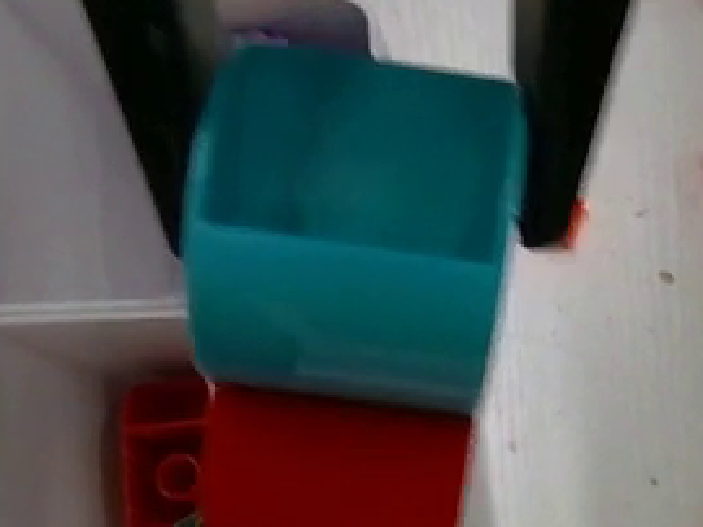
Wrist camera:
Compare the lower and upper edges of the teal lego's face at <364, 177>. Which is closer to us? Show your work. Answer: Normal (right, down, forward): x=-0.06, y=-0.50, z=-0.86
Result: Lower
